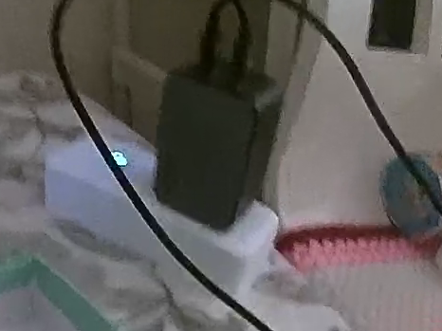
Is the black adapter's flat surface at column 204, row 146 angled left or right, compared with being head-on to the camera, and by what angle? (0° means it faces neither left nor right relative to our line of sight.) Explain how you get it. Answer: Normal (right, down, forward): (-0.34, 0.40, -0.86)
Result: 22 deg left
